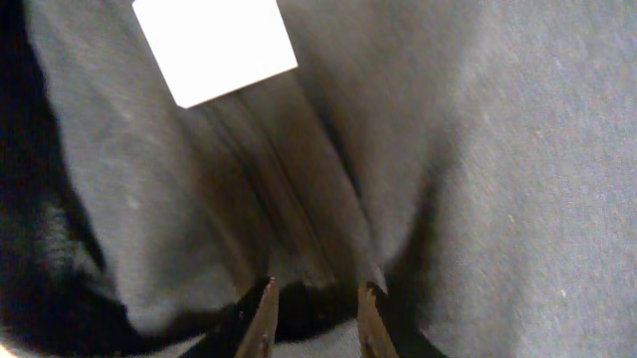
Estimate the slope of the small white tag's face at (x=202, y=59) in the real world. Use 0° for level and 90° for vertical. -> 11 deg
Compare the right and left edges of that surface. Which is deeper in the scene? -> The left edge
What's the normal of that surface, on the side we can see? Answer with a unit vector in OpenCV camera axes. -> x=-0.17, y=0.11, z=-0.98
